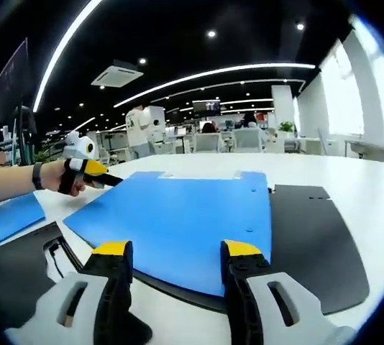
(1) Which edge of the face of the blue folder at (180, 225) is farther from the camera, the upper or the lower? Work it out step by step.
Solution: Normal (right, down, forward): x=-0.15, y=-0.93, z=-0.33
Result: Upper.
